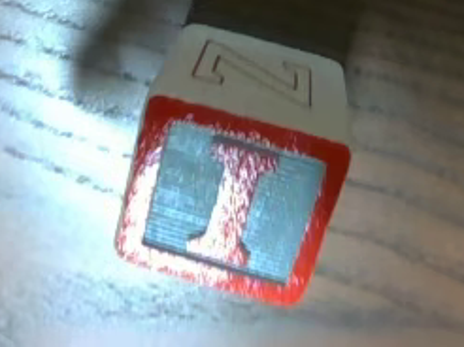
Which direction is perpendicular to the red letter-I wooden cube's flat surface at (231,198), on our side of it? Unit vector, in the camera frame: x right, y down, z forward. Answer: (-0.08, 0.50, -0.86)
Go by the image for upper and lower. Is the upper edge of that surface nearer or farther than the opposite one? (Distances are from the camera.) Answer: Nearer.
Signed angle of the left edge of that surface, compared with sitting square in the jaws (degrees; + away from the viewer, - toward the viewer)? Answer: 5
